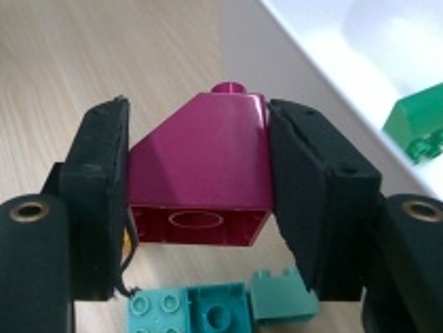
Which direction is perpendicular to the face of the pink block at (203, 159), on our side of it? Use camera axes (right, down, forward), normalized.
(0.08, -0.33, -0.94)
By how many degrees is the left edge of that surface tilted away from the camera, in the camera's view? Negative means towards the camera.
-3
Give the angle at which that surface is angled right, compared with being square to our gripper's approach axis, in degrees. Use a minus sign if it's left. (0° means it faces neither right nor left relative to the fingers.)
-4
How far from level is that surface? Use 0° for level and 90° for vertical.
7 deg
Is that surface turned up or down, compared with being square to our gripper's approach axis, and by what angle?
up by 45 deg
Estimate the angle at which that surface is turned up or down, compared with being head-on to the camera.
up by 20 deg
